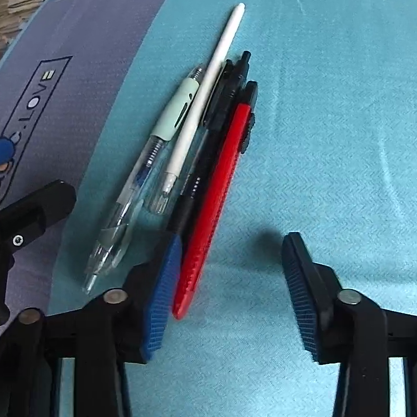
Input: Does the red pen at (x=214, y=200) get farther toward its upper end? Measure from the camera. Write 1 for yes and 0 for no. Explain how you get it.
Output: Ends: upper (x=255, y=81); lower (x=174, y=317)
Axis, lower to upper (right, down, forward): (0.32, -0.93, 0.20)
Result: 1
